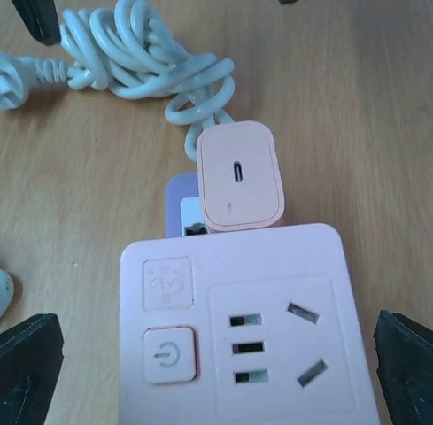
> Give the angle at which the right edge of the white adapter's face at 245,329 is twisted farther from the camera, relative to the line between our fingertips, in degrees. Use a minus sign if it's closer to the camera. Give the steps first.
Normal (right, down, forward): [-0.05, -0.36, -0.93]
Line between the fingertips: [1.00, 0.00, 0.00]
Result: -3
